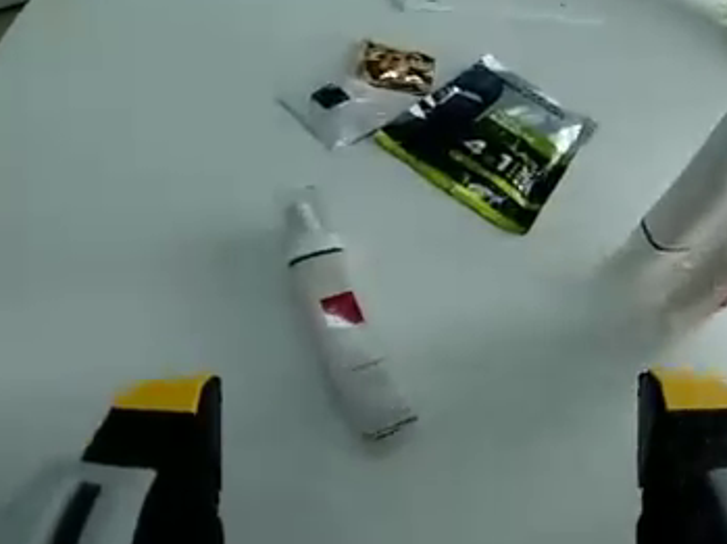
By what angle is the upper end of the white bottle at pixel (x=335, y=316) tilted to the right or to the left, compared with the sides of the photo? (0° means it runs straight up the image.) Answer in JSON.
{"direction": "left", "degrees": 21}

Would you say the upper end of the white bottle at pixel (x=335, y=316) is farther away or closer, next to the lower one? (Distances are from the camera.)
Farther away

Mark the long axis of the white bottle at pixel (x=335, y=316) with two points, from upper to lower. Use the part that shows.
(x=293, y=193) and (x=385, y=436)

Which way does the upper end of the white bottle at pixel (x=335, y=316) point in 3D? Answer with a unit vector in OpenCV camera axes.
(-0.34, -0.85, 0.40)

